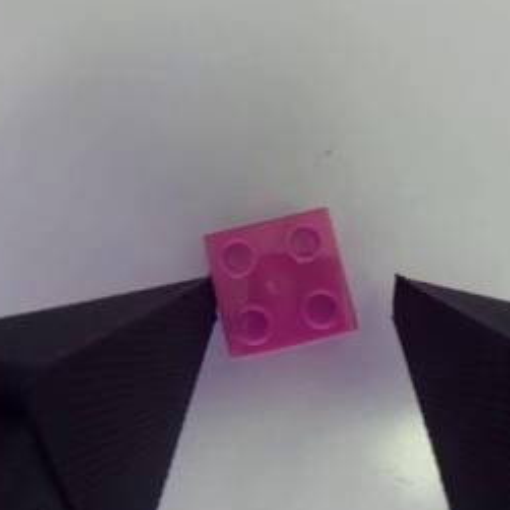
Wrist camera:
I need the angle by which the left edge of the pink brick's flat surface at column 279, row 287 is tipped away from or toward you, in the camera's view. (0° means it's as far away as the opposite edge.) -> 4 deg away
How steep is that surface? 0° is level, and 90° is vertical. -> 3 deg
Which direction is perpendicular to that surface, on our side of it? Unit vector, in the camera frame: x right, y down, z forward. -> x=-0.12, y=-0.05, z=-0.99
